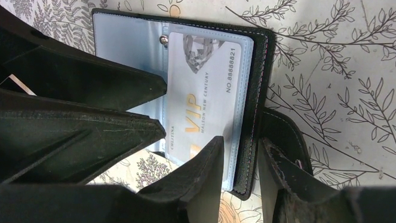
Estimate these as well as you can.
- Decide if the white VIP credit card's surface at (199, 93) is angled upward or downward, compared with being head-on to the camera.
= down
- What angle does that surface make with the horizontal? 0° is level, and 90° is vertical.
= 0°
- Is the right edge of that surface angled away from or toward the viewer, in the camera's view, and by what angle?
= 42° toward
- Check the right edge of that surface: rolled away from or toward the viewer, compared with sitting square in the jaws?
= toward
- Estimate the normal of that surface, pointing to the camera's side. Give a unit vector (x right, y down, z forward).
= (-0.66, 0.22, -0.72)
